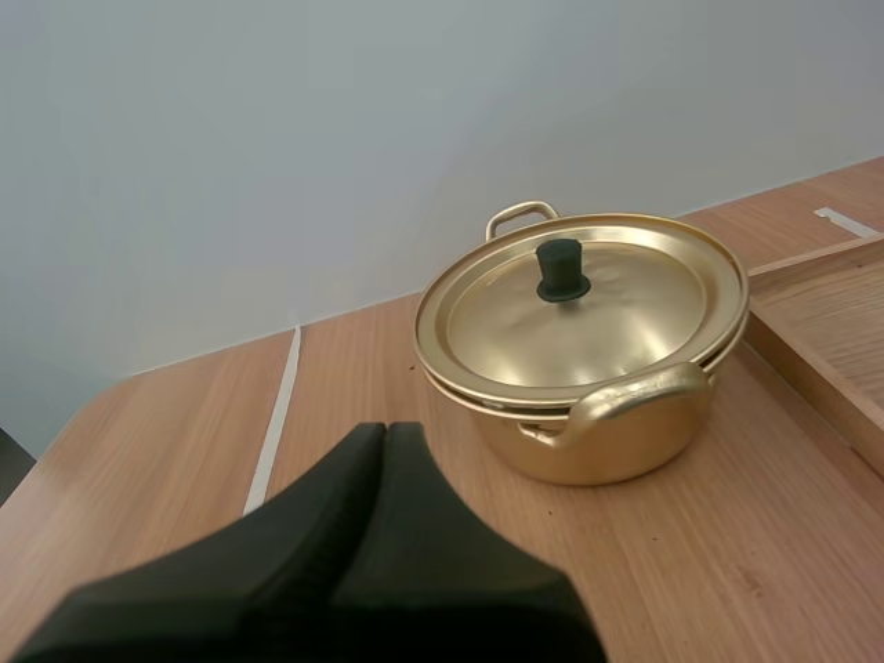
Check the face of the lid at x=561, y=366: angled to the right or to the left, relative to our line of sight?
To the left.
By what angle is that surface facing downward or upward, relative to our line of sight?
Upward by 51 deg.
